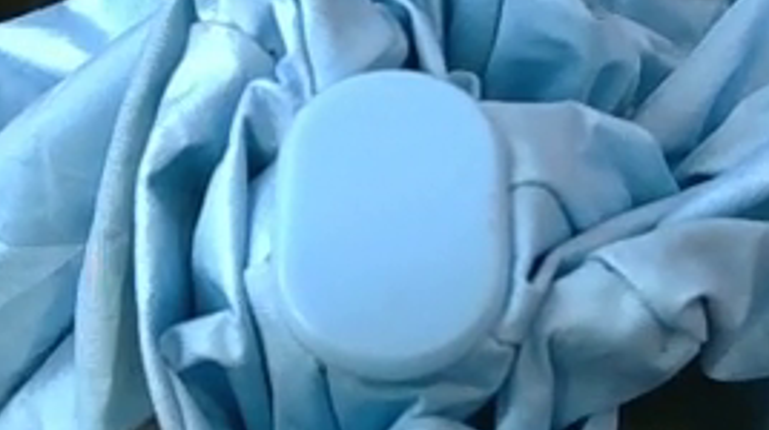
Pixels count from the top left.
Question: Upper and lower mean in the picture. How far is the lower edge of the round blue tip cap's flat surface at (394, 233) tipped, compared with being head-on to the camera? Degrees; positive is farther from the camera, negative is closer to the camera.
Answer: -23

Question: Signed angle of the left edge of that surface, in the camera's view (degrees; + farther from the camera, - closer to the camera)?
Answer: 3

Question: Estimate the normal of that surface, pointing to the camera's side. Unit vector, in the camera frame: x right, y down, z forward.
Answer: [-0.06, -0.41, -0.91]

